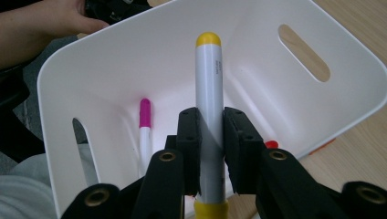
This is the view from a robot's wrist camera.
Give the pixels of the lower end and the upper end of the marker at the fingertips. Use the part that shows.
(214, 207) and (208, 32)
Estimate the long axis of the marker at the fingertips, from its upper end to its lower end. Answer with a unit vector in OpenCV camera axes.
x=0.02, y=0.98, z=-0.17
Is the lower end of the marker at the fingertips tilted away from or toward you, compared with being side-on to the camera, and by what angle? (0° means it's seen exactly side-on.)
9° toward
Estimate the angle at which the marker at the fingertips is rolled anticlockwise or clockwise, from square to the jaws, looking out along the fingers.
1° anticlockwise
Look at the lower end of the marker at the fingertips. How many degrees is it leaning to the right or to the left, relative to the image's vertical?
2° right
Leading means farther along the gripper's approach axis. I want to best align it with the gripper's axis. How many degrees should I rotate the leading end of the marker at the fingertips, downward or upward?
turn it 62° down
